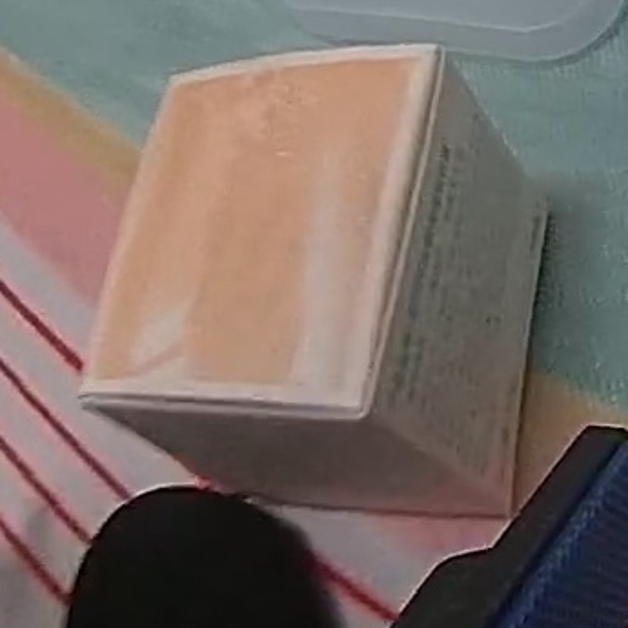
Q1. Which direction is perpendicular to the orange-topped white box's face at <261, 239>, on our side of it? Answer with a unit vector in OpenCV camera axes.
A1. (-0.54, -0.40, -0.74)

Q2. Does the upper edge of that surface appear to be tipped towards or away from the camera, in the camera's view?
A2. Away from the camera

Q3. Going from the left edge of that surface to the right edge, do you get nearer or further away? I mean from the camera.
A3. Nearer

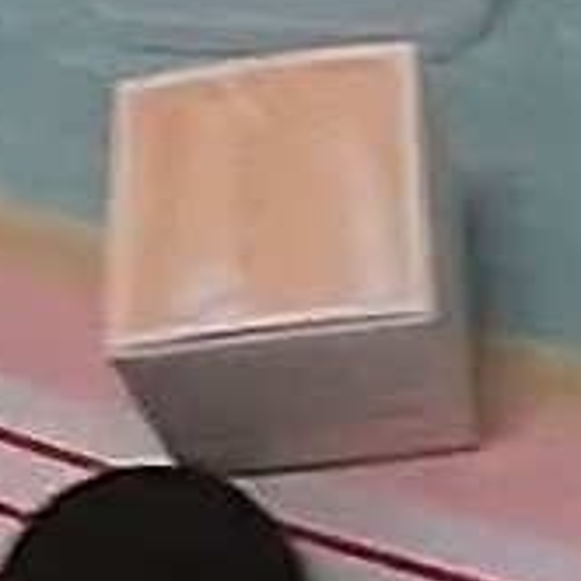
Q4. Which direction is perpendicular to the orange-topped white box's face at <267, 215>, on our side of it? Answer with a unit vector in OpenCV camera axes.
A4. (-0.24, -0.51, -0.83)

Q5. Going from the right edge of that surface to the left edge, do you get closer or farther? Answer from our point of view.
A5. Farther

